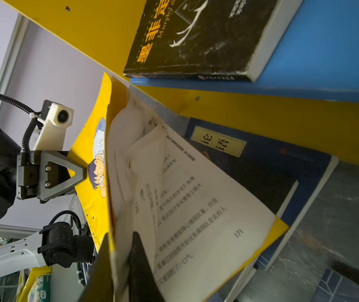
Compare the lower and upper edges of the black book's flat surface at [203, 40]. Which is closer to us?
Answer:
lower
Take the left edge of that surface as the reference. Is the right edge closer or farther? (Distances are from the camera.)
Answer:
closer
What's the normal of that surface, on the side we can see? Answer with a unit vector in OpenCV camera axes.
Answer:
[-0.62, -0.21, -0.75]
